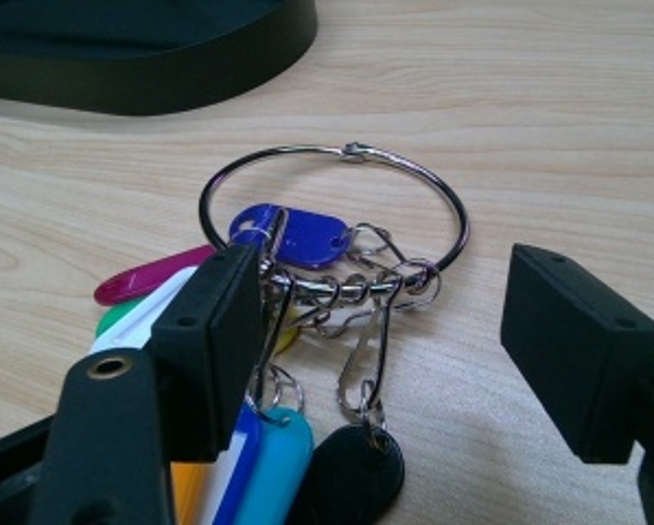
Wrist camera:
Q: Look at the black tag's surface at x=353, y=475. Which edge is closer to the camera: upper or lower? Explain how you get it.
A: Normal (right, down, forward): (-0.12, -0.60, -0.79)
Result: lower
